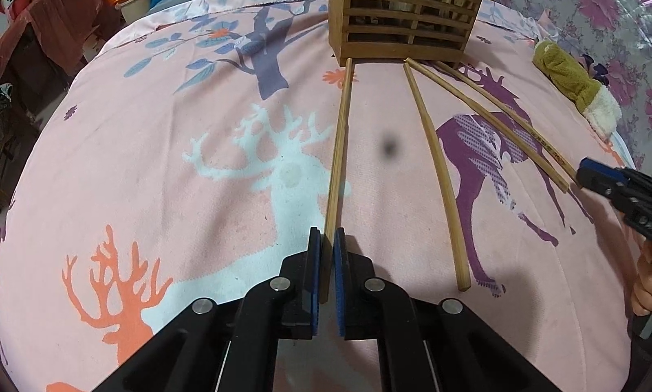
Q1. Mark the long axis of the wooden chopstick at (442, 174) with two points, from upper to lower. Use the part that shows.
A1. (404, 63) and (465, 290)

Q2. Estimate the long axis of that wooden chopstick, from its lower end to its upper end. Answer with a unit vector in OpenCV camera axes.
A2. [0.01, -0.88, 0.47]

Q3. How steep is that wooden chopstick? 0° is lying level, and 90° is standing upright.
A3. 0 degrees

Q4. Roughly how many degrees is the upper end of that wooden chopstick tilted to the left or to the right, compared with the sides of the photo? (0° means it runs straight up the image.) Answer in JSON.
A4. {"direction": "left", "degrees": 15}

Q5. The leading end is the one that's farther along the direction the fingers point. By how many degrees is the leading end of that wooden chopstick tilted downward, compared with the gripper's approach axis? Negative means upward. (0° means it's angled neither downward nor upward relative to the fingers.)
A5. -42

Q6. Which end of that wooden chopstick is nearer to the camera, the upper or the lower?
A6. lower

